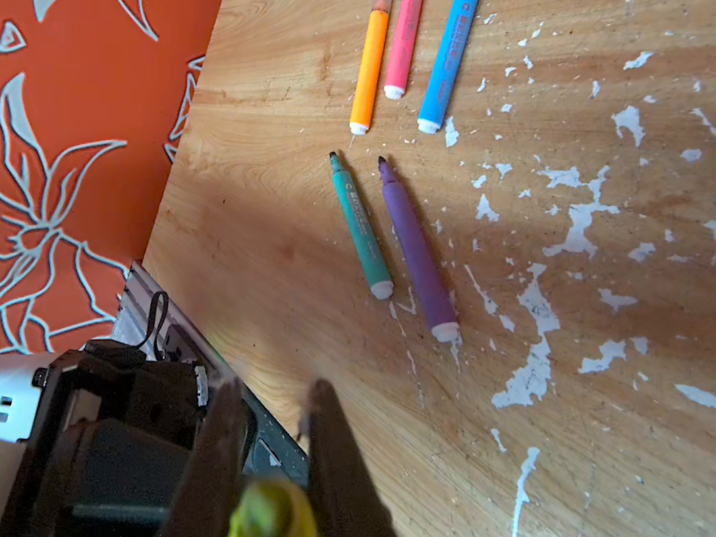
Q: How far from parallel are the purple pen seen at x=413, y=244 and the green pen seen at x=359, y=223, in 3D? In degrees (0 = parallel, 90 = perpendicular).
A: 4 degrees
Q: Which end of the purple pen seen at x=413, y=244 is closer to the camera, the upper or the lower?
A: Lower
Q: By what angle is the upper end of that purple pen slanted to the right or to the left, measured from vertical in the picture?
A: 20 degrees left
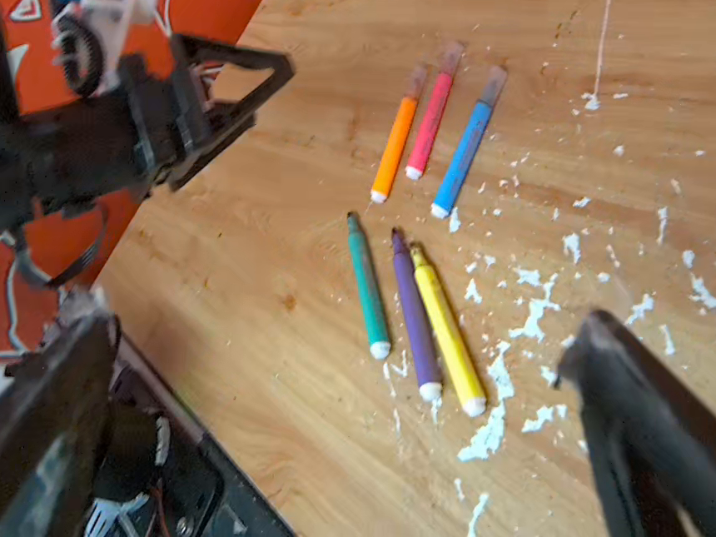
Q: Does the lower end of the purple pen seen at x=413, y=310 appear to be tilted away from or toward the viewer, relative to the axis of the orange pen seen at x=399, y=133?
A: Toward
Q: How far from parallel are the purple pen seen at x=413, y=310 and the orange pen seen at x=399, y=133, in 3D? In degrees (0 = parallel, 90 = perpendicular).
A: 36 degrees
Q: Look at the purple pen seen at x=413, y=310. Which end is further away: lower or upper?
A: Upper
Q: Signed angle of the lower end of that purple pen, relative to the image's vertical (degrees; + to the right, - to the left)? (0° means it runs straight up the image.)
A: 13
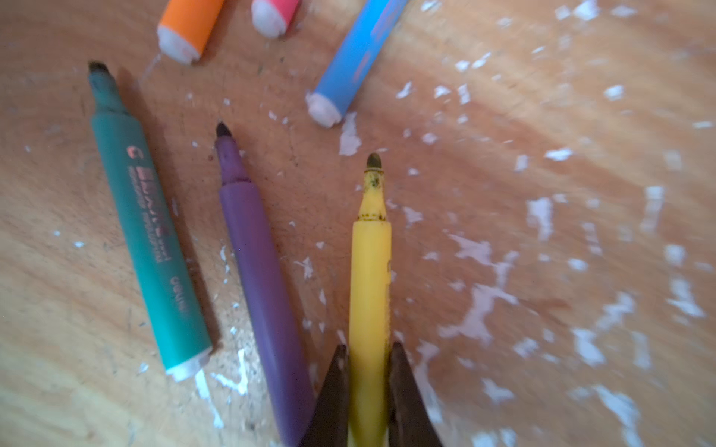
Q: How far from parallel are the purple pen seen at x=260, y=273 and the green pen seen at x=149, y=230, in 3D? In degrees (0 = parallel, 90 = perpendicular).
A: 4 degrees
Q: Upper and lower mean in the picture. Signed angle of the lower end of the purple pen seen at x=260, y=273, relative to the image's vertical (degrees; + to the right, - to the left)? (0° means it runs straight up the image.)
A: 15
